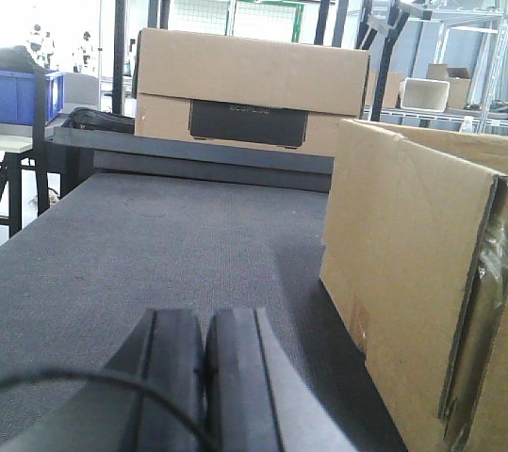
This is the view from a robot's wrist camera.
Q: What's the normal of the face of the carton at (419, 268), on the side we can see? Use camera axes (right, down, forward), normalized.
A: x=-0.99, y=-0.04, z=-0.09
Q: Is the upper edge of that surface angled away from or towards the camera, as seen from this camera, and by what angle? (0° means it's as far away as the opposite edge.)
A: away from the camera by 3 deg
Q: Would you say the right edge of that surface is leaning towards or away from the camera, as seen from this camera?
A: towards the camera
